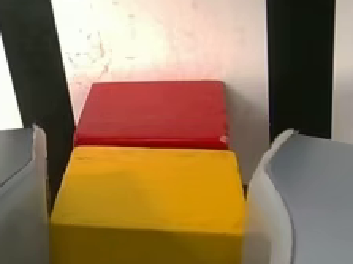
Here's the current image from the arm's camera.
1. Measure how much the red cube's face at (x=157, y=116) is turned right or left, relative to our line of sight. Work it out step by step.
Normal (right, down, forward): x=0.00, y=-0.91, z=-0.42
Result: Left by 3°
